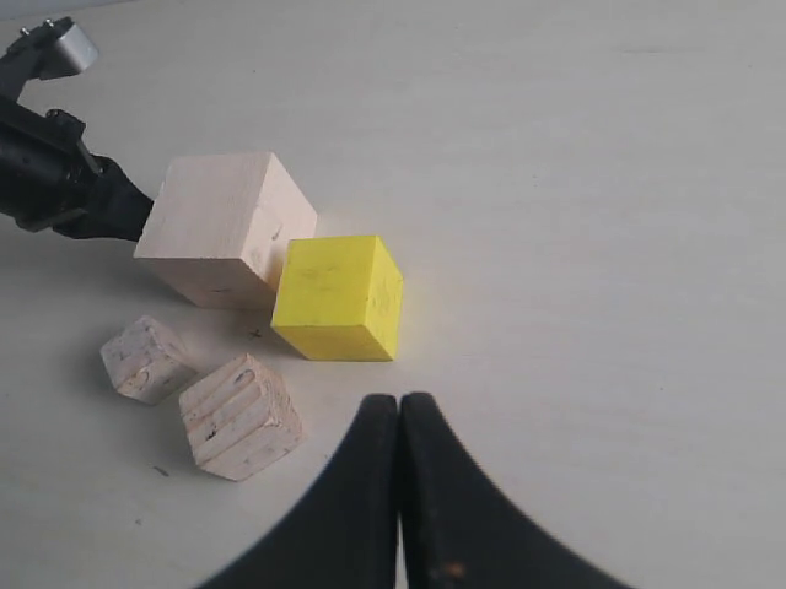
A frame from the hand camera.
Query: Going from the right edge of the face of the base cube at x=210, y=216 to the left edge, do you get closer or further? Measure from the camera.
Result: Further.
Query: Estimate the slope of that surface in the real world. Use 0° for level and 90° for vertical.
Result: 1 degree.
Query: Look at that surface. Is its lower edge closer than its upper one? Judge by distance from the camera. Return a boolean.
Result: True
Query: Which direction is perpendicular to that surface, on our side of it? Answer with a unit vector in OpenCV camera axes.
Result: (-0.28, -0.43, -0.86)
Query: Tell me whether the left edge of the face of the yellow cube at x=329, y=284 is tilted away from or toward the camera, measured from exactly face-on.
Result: Away.
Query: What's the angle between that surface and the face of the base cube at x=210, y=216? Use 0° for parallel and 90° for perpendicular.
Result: 0 degrees.
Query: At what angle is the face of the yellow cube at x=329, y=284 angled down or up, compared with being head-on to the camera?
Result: 29 degrees up.
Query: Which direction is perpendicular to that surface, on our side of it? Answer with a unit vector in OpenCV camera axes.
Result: (-0.29, -0.43, -0.86)
